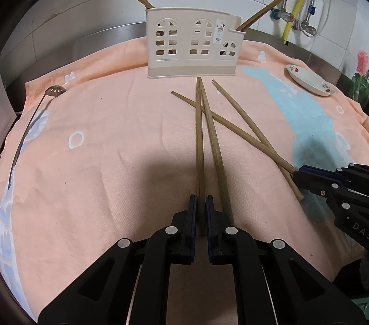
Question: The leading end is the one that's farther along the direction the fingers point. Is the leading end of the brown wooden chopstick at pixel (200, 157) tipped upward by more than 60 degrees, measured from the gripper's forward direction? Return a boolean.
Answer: False

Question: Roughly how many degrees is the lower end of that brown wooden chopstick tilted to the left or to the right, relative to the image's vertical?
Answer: Right by 2 degrees.

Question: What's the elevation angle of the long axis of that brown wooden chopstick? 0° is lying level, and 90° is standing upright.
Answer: 1 degree.

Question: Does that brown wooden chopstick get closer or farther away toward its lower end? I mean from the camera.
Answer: Closer.

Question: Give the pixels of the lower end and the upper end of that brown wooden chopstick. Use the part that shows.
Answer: (202, 235) and (197, 78)

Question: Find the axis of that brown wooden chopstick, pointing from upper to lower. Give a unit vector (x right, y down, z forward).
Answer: (-0.03, 0.83, -0.56)

